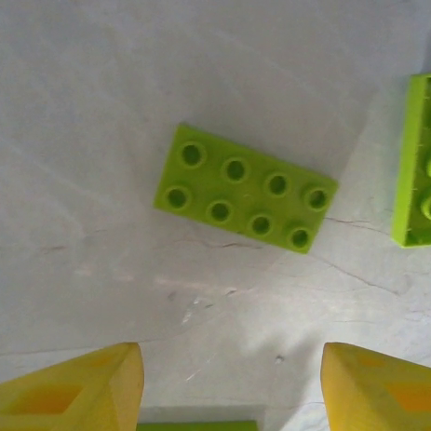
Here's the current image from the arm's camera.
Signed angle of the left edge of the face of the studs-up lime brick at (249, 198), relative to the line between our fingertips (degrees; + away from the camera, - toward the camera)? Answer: -7
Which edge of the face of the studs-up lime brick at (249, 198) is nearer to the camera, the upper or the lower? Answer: the upper edge
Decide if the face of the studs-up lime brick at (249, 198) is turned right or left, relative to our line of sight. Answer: right
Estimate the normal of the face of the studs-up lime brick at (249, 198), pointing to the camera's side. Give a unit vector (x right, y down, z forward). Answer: x=0.08, y=0.23, z=-0.97
